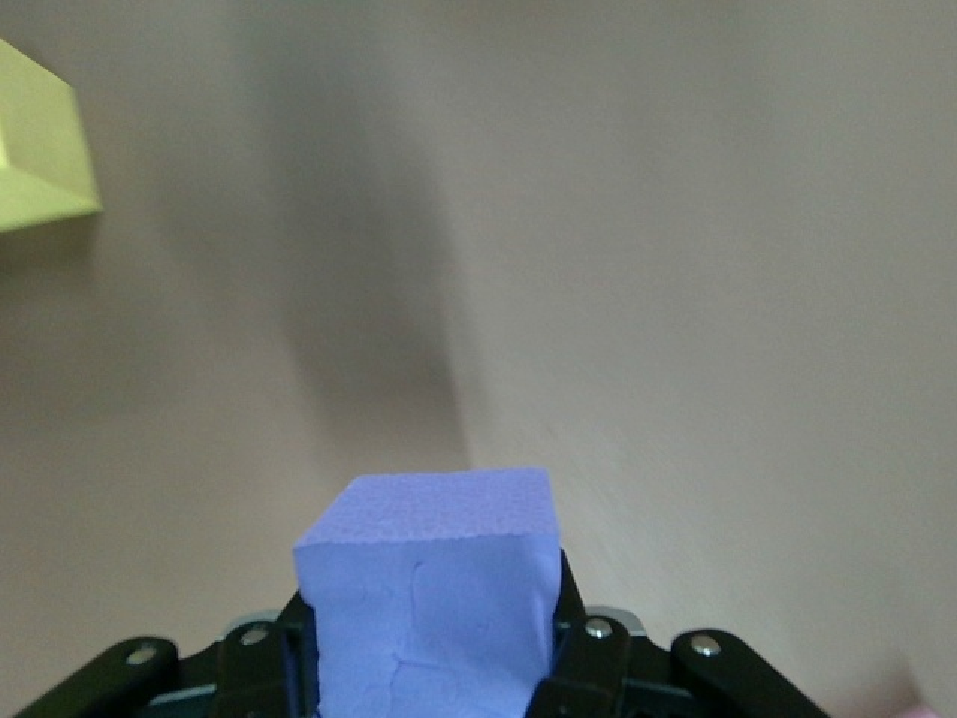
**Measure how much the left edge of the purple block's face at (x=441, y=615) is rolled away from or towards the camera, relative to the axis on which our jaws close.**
away from the camera by 3 degrees

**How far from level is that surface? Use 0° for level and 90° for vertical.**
5 degrees

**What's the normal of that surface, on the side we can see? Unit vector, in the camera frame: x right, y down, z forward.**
[-0.05, 0.06, -1.00]

